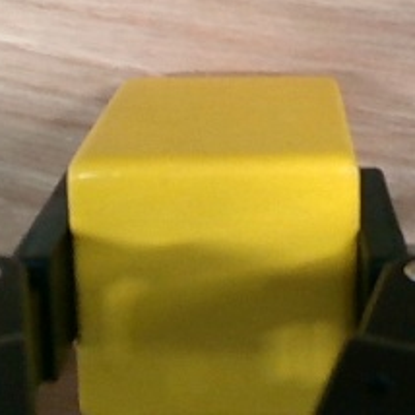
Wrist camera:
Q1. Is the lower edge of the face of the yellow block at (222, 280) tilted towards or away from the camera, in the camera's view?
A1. Away.

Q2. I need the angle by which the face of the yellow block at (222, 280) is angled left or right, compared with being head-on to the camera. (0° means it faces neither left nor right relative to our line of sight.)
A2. Left by 3°.

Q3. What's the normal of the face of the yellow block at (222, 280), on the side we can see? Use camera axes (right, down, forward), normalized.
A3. x=-0.07, y=0.43, z=-0.90

